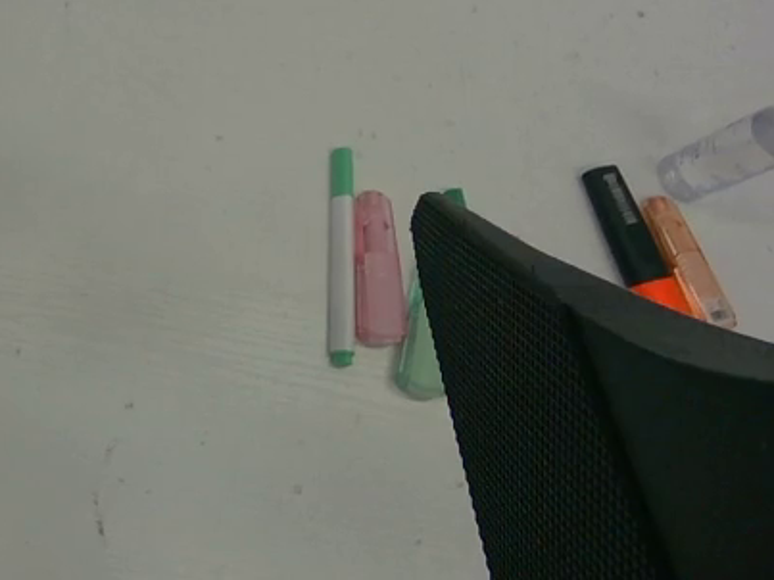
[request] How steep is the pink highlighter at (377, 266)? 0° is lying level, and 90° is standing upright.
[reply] 4°.
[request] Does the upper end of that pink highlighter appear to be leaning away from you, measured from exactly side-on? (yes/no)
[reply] Yes.
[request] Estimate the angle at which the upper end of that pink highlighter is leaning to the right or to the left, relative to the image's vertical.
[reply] 3° to the left.
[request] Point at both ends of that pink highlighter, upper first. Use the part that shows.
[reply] (373, 190) and (381, 344)
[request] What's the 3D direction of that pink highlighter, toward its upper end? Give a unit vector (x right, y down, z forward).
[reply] x=-0.04, y=-0.96, z=0.28
